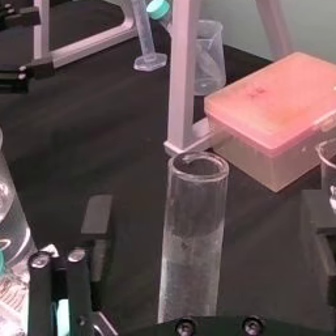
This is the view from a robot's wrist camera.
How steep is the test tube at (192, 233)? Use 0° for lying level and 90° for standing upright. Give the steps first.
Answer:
Ends: lower (186, 324); upper (198, 151)
Axis, upper to lower (right, down, forward): (-0.05, 0.91, 0.42)
Up: (-0.17, -0.78, -0.60)
Result: 72 degrees
